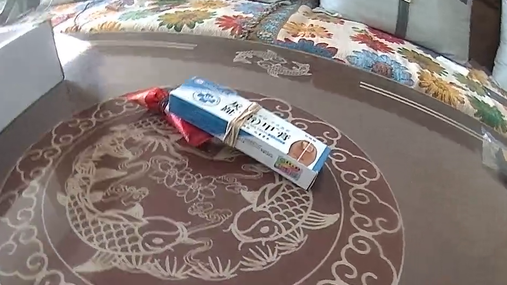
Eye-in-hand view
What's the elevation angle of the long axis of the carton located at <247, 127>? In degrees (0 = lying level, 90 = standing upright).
12°
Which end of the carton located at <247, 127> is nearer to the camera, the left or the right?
right
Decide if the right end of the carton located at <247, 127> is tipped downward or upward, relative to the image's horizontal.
down
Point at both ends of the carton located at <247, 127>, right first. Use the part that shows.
<320, 172> and <172, 88>
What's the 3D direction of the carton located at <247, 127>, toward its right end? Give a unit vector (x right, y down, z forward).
(0.84, 0.51, -0.20)
